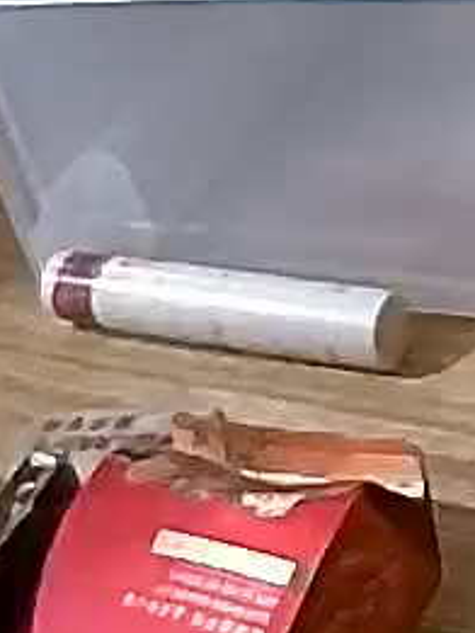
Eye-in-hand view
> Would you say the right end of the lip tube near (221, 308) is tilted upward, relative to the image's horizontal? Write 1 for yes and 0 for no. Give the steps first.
Ends: right (403, 334); left (39, 282)
Result: 0
